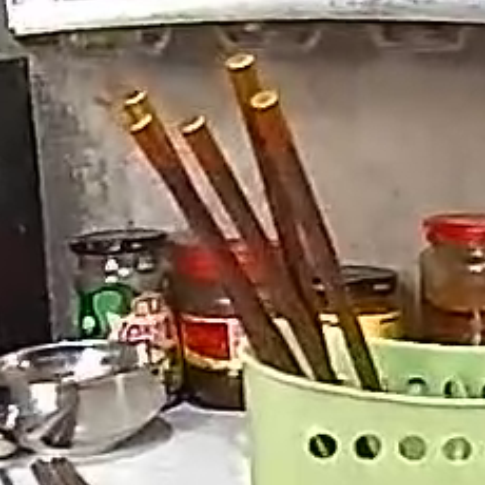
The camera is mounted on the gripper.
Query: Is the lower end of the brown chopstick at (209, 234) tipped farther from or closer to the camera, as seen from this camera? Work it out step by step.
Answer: Ends: lower (289, 378); upper (126, 93)
Axis, upper to lower (right, down, forward): [0.38, 0.76, 0.53]
Result: farther
